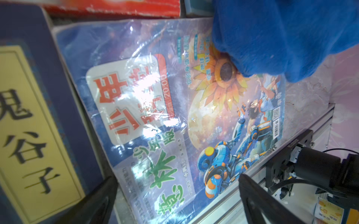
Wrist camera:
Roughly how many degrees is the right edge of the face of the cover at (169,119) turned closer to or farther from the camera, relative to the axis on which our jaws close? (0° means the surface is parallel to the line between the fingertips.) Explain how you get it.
Normal (right, down, forward): [0.50, 0.22, -0.84]
Line between the fingertips: [1.00, 0.00, 0.01]
Result: Farther from the camera by 30°
